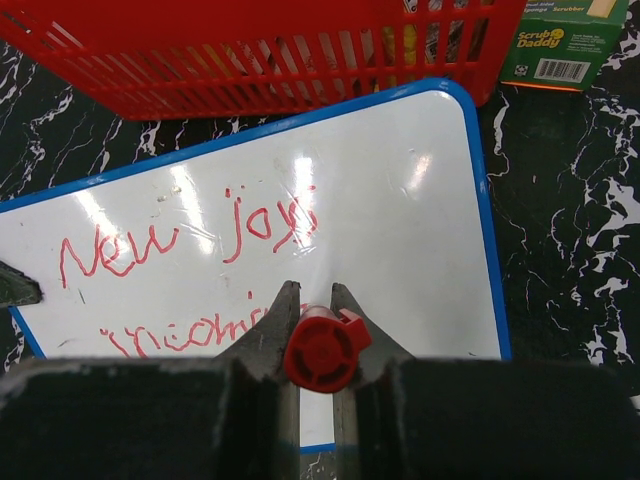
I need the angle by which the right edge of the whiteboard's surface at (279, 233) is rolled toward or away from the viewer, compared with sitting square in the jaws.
toward the viewer by 7 degrees
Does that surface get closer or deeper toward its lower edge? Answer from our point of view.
deeper
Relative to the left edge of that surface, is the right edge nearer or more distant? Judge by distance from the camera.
nearer
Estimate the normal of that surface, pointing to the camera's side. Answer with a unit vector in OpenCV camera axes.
[-0.13, 0.31, -0.94]
